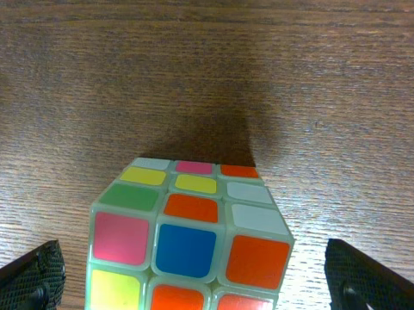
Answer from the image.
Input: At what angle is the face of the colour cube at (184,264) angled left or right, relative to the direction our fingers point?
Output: 4 degrees left.
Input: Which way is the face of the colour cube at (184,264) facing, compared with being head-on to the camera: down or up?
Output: Down.
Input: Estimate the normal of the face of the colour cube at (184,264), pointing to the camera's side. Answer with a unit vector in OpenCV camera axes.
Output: (-0.01, 0.24, -0.97)
